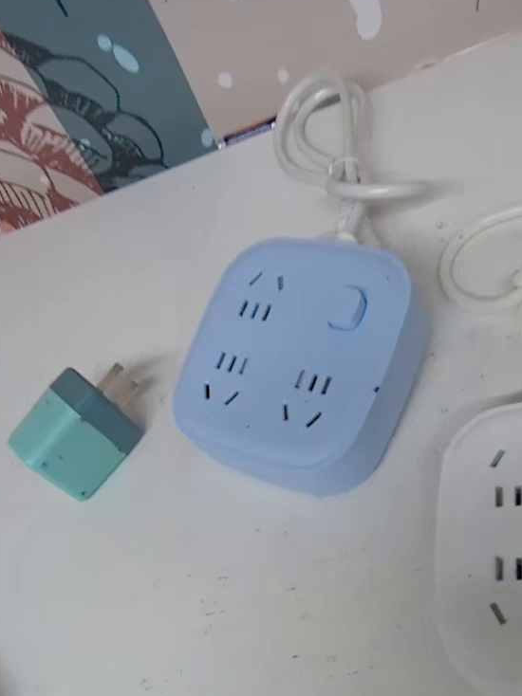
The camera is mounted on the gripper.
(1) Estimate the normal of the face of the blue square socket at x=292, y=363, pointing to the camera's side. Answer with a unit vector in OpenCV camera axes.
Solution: [-0.45, -0.50, -0.74]
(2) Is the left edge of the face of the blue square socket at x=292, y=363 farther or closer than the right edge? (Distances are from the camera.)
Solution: Farther
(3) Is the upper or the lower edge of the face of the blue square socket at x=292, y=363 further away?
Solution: Upper
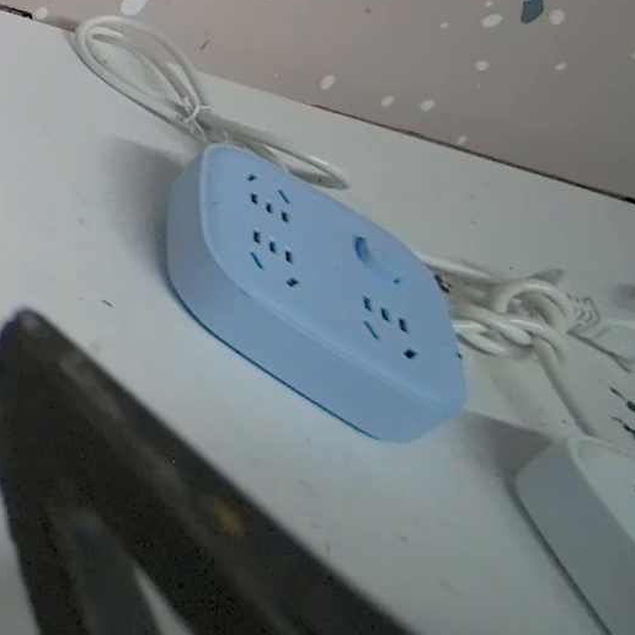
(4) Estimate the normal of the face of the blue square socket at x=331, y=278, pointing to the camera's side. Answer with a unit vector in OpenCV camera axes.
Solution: [0.61, -0.58, -0.54]
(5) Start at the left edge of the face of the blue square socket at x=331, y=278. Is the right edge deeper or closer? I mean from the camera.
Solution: Deeper
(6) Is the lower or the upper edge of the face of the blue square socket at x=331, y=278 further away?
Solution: Upper
